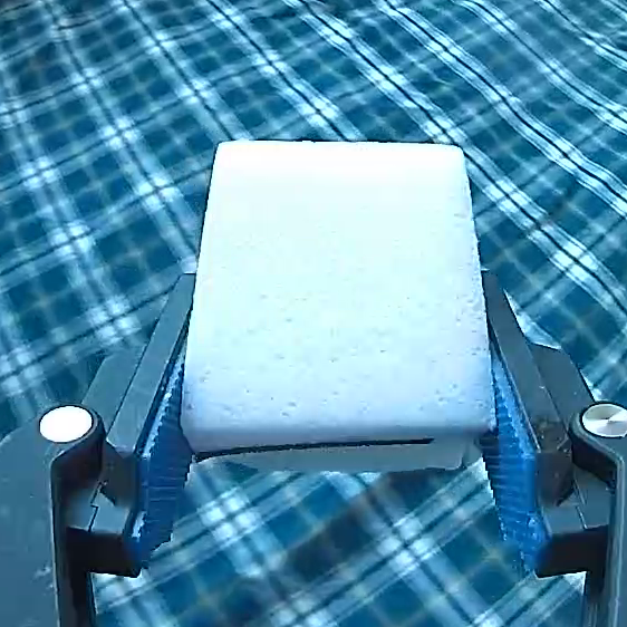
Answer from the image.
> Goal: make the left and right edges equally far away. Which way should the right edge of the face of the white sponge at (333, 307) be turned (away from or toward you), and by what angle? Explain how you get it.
Normal (right, down, forward): [0.00, -0.42, -0.91]
Result: turn it toward me by 1 degree
